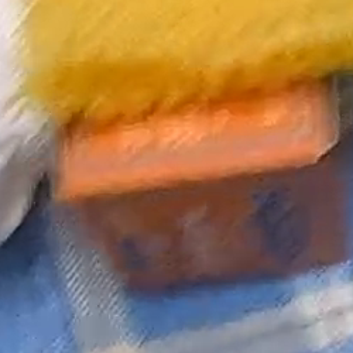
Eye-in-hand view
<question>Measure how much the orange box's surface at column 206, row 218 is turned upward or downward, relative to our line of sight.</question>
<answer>60 deg downward.</answer>
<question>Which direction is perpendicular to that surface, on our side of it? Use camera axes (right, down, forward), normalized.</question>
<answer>[0.05, 0.84, -0.53]</answer>
